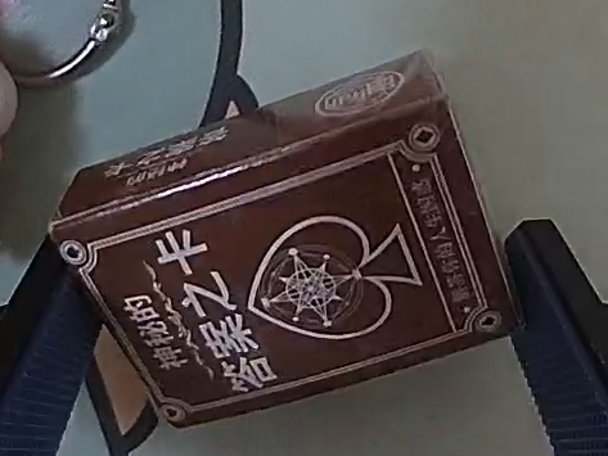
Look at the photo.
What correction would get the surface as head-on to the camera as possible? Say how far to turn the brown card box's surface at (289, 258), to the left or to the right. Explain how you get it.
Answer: Normal (right, down, forward): (-0.07, 0.43, -0.90)
Result: turn it 6 degrees right
